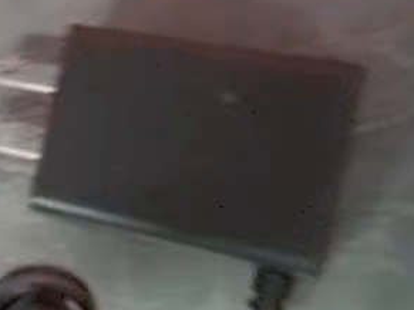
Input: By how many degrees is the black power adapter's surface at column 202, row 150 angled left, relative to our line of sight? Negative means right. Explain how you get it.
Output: Normal (right, down, forward): [-0.09, -0.11, -0.99]
Result: 6
